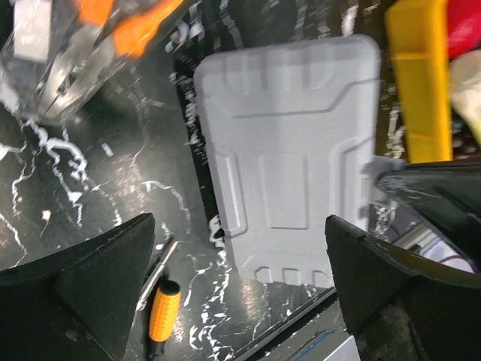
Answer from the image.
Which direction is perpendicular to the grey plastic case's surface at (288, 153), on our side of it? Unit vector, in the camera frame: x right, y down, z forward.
(-0.26, 0.47, -0.84)
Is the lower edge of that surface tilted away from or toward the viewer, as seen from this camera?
Away.
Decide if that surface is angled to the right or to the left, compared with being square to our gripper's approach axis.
Left.
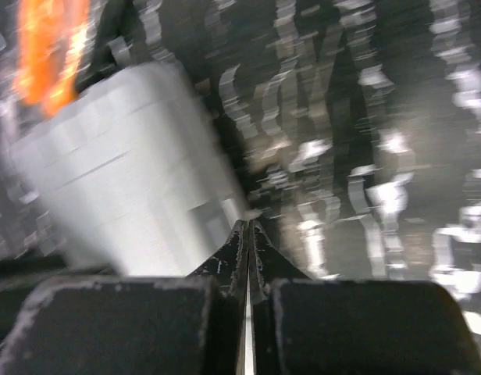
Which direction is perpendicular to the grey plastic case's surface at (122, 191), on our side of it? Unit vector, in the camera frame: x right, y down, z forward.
(-0.35, 0.30, -0.89)
